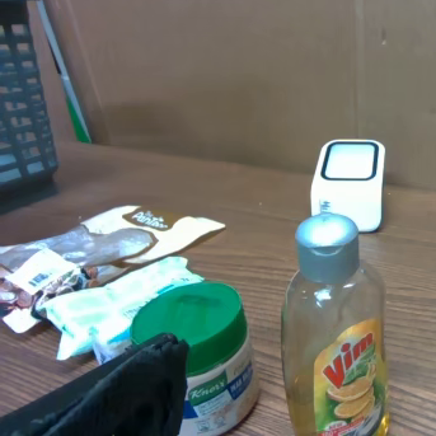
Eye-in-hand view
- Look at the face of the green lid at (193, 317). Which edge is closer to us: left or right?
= Right
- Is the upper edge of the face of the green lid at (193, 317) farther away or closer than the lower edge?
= Farther away
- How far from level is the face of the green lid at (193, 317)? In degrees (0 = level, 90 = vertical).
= 1 degree
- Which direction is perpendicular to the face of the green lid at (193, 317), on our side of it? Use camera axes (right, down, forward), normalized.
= [-0.19, -0.88, -0.43]
